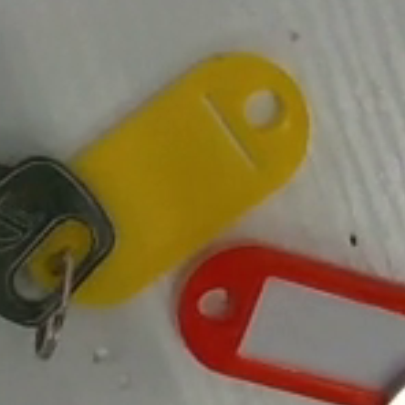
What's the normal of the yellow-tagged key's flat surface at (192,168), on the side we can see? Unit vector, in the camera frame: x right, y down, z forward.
(0.14, 0.17, -0.98)
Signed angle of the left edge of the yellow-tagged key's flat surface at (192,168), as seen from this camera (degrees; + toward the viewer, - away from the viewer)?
8
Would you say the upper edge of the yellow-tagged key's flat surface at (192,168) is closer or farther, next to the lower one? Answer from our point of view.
Closer
